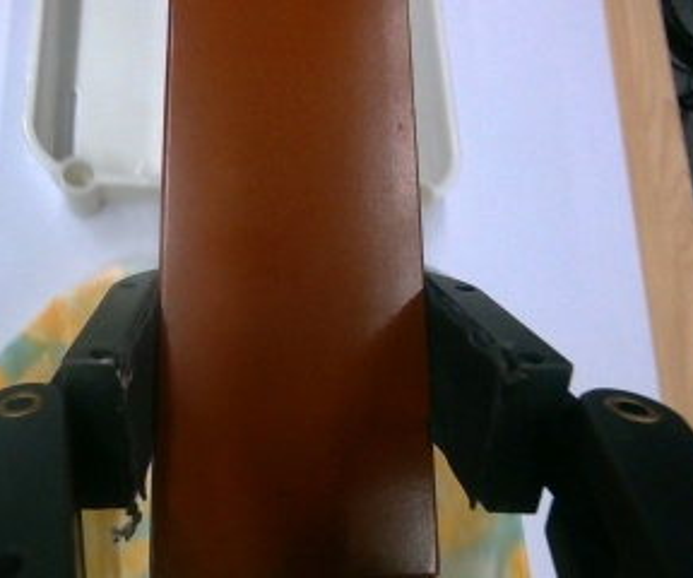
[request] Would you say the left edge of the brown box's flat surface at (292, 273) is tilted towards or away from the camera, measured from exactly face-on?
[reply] Towards the camera
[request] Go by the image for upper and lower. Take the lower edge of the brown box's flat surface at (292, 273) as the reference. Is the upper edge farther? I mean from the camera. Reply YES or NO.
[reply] YES
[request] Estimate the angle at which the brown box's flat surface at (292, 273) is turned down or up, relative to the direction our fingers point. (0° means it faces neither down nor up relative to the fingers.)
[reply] 26° up
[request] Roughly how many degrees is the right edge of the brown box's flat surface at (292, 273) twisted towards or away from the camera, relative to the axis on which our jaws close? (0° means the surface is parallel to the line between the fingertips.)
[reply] 4° away from the camera
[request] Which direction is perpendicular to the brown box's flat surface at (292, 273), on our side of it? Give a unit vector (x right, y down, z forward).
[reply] [0.28, -0.15, -0.95]
